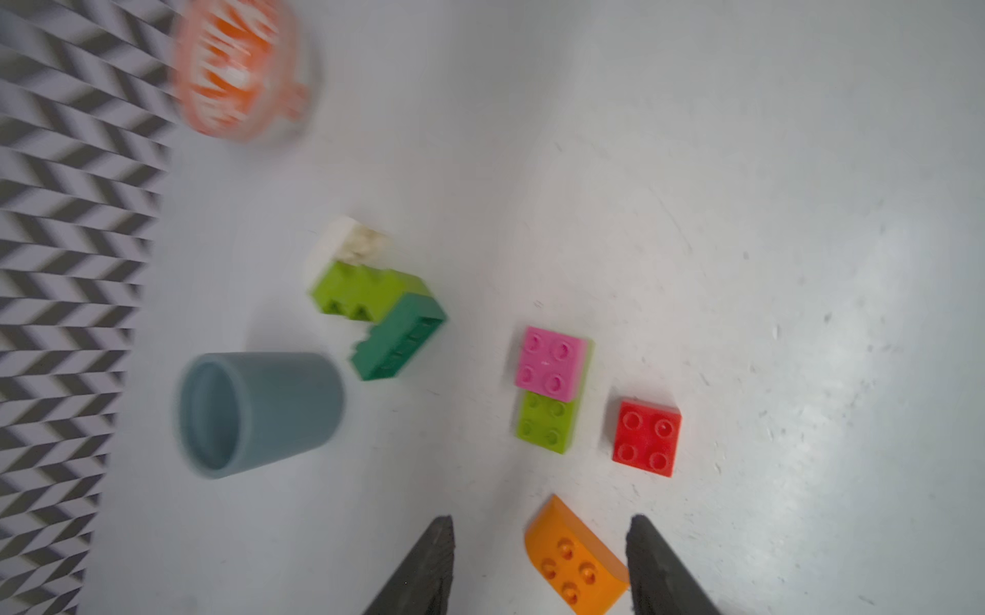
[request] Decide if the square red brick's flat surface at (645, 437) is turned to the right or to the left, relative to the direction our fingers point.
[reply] left
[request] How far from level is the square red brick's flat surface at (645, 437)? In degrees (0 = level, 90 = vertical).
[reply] 4 degrees
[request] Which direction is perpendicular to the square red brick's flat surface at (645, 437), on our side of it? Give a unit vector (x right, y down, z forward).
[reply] [-0.45, -0.12, -0.89]
